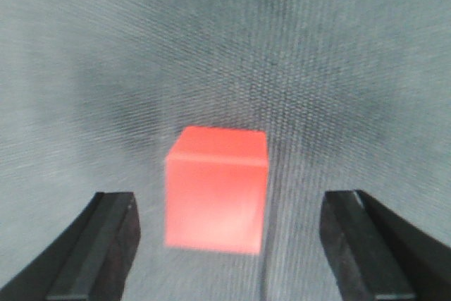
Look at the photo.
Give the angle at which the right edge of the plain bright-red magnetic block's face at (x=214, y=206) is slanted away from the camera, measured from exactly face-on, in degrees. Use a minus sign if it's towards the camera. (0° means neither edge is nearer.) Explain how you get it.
Normal (right, down, forward): [-0.10, 0.31, -0.95]
Result: -8
